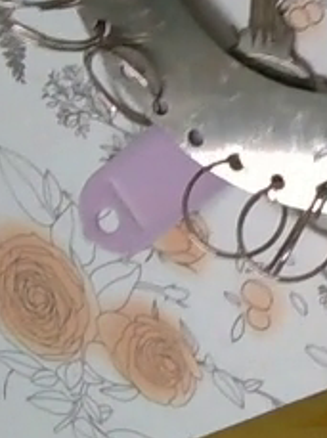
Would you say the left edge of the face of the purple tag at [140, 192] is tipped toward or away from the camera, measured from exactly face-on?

Away

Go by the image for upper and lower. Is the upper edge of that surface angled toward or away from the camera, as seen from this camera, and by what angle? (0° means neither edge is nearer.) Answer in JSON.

{"direction": "toward", "degrees": 8}

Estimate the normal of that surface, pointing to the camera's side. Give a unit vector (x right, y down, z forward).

(-0.52, 0.14, -0.84)

